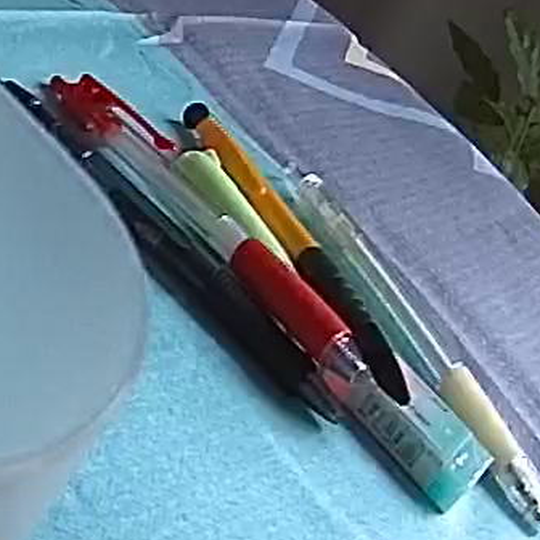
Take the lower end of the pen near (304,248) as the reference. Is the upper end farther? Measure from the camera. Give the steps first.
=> Ends: upper (187,106); lower (411,398)
Axis, lower to upper (right, down, forward): (-0.46, -0.60, 0.65)
Result: Yes
